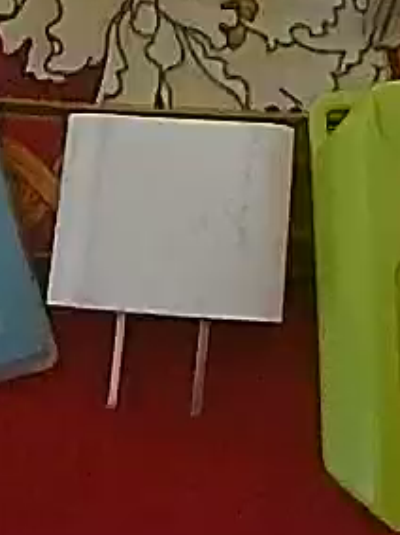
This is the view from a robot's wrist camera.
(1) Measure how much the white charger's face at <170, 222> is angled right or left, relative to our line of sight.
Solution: Left by 6 deg
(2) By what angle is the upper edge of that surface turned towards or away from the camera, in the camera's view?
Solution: Away from the camera by 6 deg
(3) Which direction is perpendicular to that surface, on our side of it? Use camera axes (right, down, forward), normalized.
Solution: (-0.08, -0.06, -0.99)
